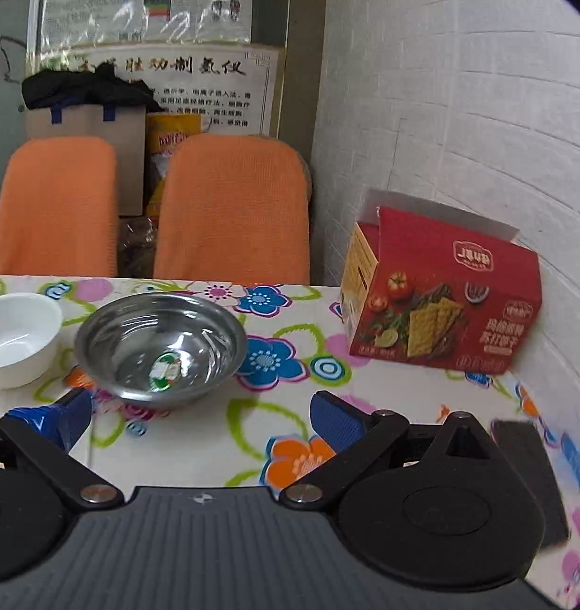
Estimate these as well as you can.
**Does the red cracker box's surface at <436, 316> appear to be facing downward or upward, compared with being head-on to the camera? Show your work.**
Normal (right, down, forward): (-0.02, 0.50, -0.86)
Result: down

